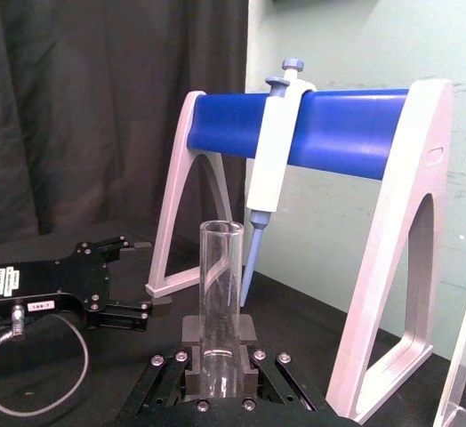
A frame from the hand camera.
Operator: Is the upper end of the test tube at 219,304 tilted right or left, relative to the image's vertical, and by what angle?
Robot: 0 degrees
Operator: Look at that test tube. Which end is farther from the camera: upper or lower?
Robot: the lower end
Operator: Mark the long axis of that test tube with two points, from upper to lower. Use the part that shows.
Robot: 220,220 and 218,398
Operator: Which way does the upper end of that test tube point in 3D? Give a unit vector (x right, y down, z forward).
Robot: [0.01, -0.99, -0.17]
